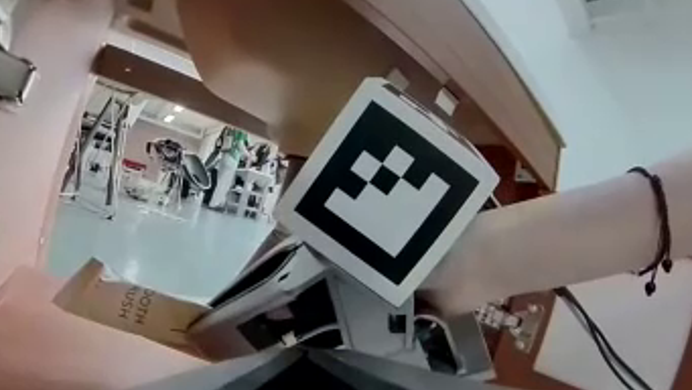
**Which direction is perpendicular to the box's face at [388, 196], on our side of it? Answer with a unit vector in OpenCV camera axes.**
x=-0.02, y=0.09, z=-1.00

